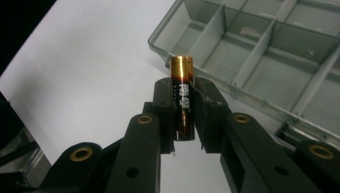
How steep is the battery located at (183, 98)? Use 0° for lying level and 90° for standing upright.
15°
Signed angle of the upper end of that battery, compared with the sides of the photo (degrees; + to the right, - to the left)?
-5
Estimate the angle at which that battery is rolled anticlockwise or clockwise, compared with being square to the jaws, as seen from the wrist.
5° anticlockwise
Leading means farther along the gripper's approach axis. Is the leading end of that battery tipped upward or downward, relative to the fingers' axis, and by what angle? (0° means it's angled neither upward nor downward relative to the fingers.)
69° up
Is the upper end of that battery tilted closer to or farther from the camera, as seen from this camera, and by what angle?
2° farther
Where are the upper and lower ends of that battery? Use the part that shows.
(180, 56) and (186, 140)
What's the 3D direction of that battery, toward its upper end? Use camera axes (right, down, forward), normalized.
x=-0.08, y=-1.00, z=0.06
